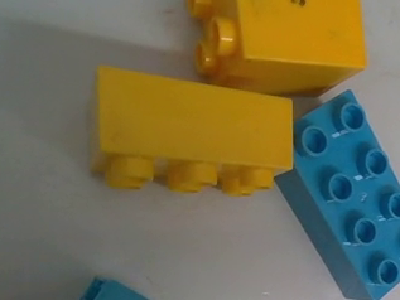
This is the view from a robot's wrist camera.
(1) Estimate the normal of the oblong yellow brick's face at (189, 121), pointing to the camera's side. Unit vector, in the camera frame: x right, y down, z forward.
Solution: [0.25, -0.17, -0.95]
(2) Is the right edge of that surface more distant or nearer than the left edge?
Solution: more distant
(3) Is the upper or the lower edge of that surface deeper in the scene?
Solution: upper
